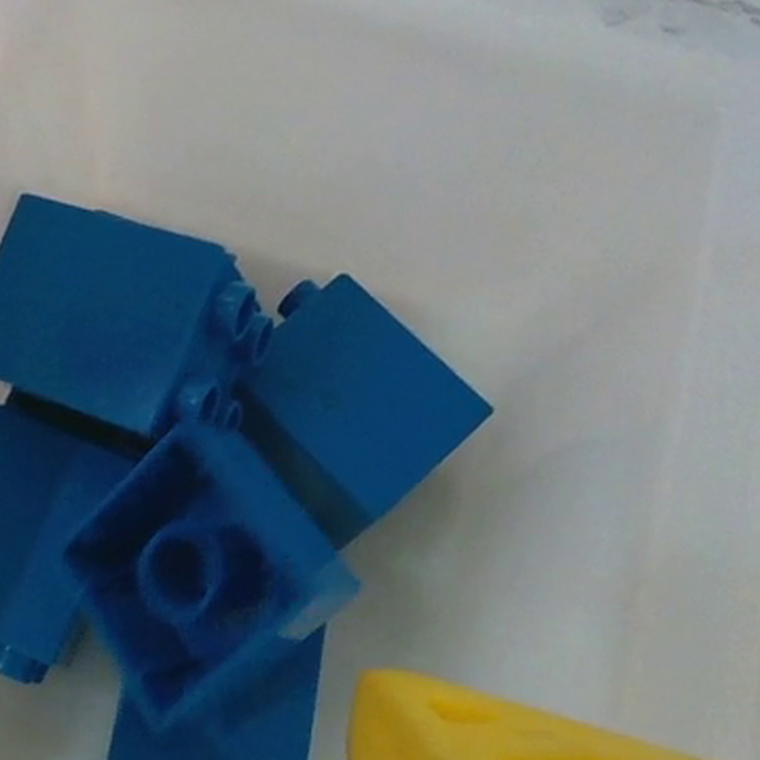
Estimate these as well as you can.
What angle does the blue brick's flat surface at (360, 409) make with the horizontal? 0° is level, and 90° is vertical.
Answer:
1°
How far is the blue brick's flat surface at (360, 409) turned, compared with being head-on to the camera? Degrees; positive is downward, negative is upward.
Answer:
-18
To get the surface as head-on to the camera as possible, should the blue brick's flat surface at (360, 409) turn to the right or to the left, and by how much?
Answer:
Turn it left by 13°
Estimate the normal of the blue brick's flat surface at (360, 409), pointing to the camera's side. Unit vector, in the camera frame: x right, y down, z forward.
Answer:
x=0.24, y=-0.34, z=-0.91
